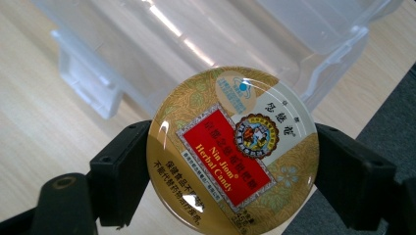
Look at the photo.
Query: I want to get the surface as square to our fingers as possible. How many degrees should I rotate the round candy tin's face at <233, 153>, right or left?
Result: 0 degrees.
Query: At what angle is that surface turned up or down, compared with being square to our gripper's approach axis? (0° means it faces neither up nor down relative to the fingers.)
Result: Up by 17 degrees.
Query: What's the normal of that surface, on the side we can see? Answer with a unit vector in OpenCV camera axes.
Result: (0.01, 0.00, -1.00)
